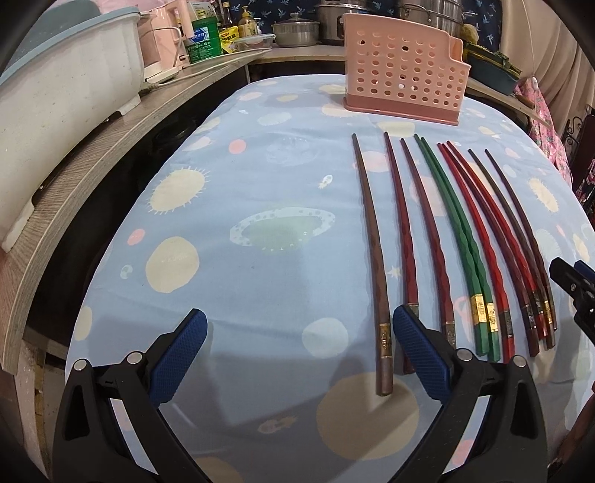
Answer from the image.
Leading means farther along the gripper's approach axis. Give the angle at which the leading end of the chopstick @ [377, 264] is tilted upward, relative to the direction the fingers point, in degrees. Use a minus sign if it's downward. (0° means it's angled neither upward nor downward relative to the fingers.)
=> 40
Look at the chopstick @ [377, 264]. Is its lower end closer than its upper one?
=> Yes
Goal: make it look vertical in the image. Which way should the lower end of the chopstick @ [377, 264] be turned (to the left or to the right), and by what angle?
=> Turn it 7° left
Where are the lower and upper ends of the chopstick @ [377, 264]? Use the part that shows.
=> [383, 396] and [353, 133]
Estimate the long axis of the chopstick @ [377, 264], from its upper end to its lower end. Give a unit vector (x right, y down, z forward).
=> (-0.08, 0.82, -0.57)
